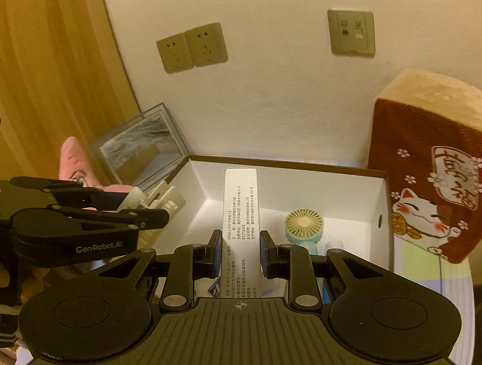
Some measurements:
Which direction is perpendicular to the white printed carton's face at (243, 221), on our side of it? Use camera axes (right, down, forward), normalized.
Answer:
x=-0.02, y=-0.62, z=-0.79
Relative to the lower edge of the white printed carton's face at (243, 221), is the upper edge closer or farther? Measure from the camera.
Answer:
farther
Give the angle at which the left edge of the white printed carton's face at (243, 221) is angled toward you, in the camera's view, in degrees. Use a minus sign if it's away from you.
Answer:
-1
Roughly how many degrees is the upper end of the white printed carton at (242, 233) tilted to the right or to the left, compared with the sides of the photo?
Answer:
left by 1°
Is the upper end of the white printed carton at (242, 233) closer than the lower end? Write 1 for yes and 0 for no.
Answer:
0
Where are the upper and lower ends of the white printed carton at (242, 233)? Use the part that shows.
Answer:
(240, 168) and (243, 298)
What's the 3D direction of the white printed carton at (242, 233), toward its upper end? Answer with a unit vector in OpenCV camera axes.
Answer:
x=-0.01, y=-0.79, z=0.61
